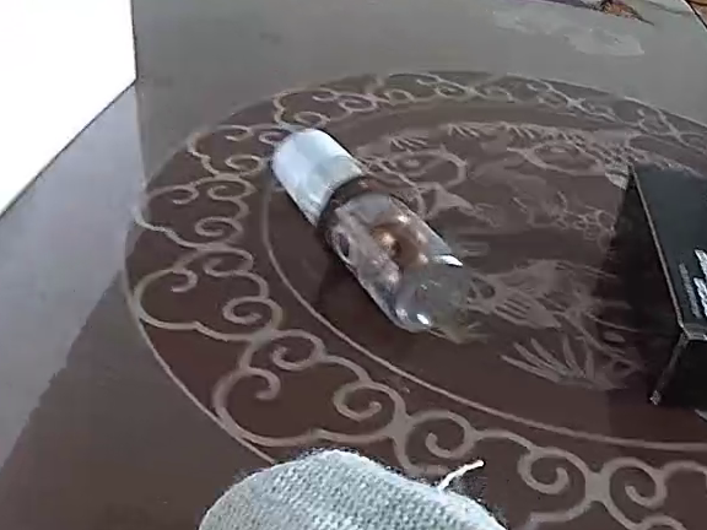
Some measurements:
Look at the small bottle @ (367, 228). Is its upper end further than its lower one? yes
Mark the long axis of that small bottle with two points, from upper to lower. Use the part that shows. (282, 141) and (450, 316)
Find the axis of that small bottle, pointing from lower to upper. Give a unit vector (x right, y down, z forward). x=-0.48, y=-0.55, z=0.68
